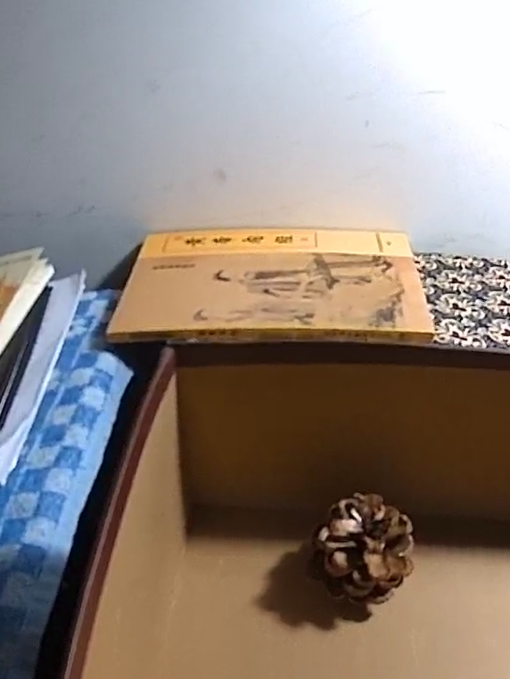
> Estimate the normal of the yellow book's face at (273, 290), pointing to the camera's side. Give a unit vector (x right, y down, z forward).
[-0.05, -0.82, -0.57]
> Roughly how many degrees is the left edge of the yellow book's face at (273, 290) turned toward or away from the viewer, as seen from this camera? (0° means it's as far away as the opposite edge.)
4 deg away
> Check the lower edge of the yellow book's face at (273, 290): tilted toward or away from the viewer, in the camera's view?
toward
